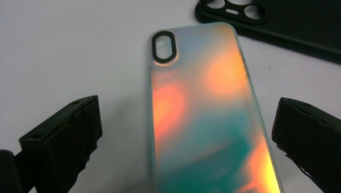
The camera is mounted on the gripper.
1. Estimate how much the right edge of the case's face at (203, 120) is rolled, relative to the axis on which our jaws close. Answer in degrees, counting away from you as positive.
-5
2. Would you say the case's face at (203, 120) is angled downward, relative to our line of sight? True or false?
false
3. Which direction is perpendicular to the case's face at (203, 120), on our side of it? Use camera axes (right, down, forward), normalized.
x=-0.08, y=-0.39, z=-0.92
